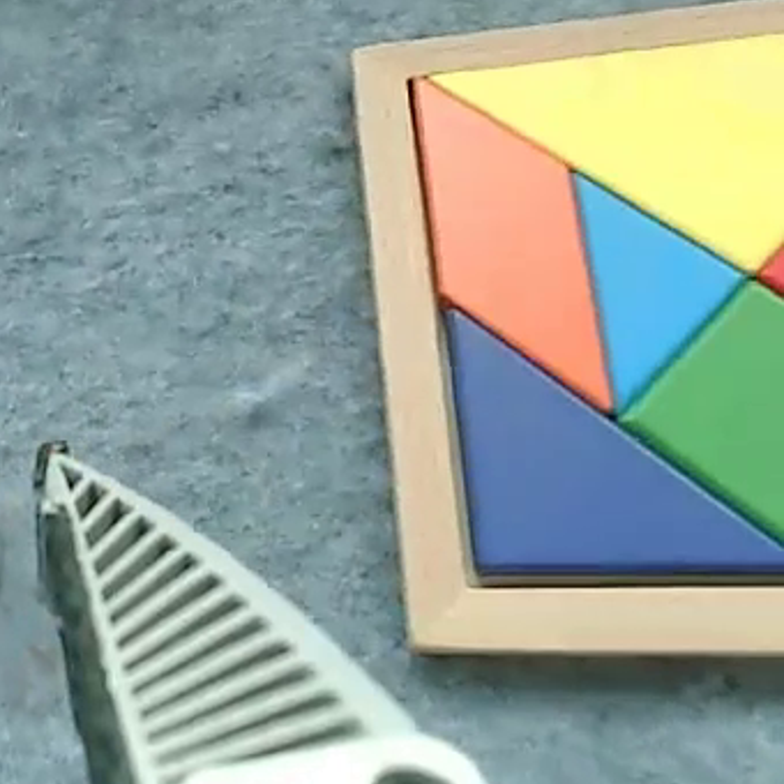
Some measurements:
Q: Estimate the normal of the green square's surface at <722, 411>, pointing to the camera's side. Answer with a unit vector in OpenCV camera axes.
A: (0.05, -0.33, -0.94)
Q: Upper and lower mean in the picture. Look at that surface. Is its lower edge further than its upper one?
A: no
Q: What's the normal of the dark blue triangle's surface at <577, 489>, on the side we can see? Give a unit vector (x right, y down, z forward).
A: (0.01, -0.32, -0.95)
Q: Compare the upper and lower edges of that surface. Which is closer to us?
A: the lower edge
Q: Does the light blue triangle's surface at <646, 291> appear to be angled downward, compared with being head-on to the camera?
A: no
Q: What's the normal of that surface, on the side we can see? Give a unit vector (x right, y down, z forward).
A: (0.04, -0.33, -0.94)
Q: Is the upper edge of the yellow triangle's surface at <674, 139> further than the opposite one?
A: yes
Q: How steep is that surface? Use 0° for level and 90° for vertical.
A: 0°
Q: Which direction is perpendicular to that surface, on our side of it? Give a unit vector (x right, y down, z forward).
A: (0.04, -0.34, -0.94)
